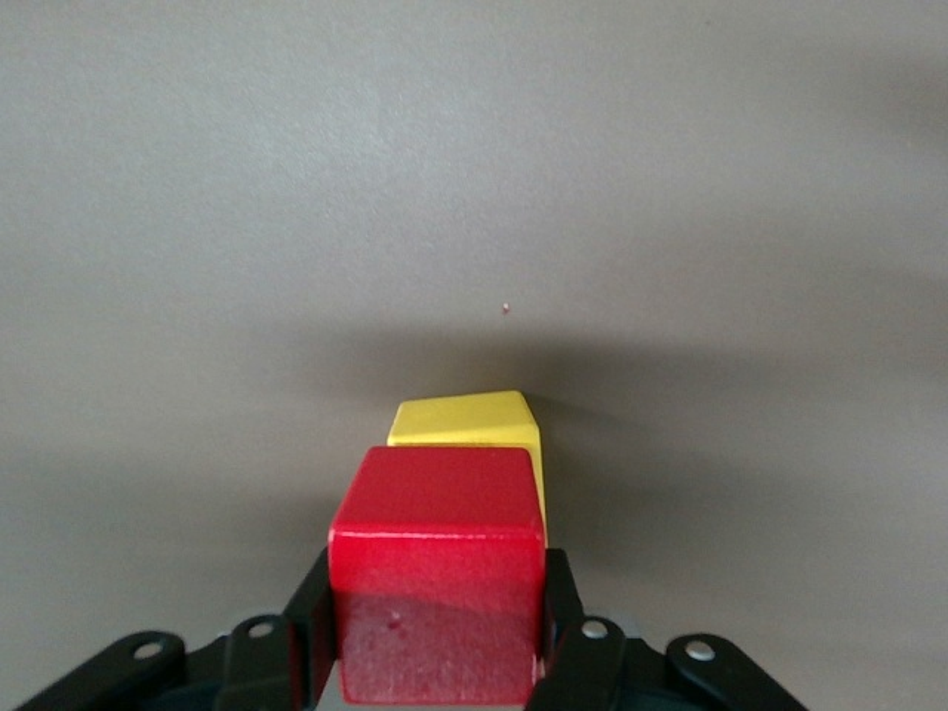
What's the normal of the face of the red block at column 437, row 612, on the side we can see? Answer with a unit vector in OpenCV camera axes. [-0.02, 0.17, -0.99]
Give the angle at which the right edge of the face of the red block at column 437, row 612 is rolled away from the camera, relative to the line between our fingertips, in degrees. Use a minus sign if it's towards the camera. 0
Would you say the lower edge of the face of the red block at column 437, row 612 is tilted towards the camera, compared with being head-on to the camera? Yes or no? No.
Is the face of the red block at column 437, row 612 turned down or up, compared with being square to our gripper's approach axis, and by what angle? Down by 5°.
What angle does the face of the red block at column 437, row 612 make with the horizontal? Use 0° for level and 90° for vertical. 4°.
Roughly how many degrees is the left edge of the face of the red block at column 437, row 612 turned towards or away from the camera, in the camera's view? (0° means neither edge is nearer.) Away from the camera by 5°.
